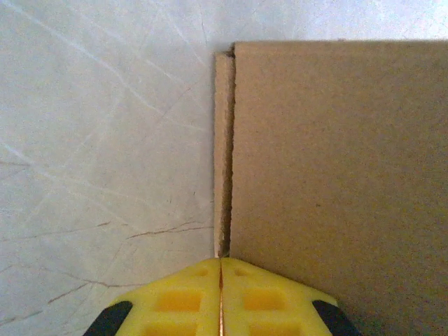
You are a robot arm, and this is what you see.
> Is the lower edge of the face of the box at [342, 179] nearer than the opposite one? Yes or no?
No.
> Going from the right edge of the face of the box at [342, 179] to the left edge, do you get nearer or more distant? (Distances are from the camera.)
More distant.
